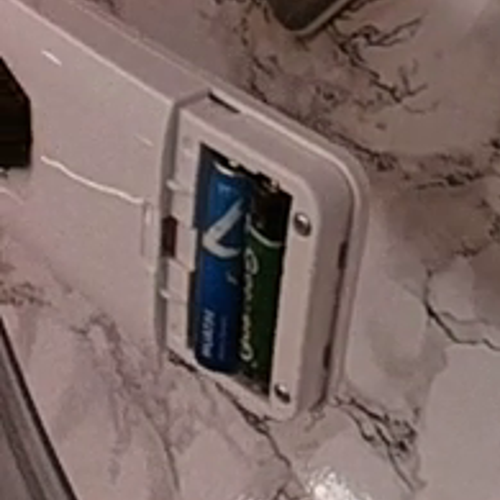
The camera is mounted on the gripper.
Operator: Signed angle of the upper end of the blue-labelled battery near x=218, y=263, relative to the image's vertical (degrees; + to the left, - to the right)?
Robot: -3
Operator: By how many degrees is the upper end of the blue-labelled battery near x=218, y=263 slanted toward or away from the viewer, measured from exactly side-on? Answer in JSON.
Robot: {"direction": "toward", "degrees": 30}
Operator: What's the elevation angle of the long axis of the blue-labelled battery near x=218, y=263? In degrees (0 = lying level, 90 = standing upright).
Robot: 38°
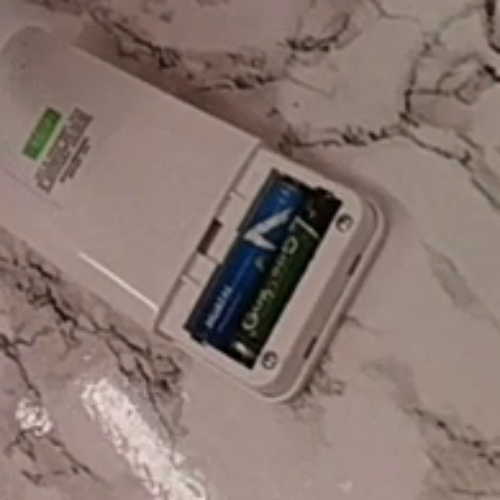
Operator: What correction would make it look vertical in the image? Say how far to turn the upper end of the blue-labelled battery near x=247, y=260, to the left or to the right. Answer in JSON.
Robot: {"turn": "left", "degrees": 29}
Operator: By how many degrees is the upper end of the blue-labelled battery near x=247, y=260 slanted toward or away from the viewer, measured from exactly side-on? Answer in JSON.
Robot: {"direction": "away", "degrees": 3}
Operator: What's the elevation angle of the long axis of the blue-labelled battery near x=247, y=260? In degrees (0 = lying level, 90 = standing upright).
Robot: 0°
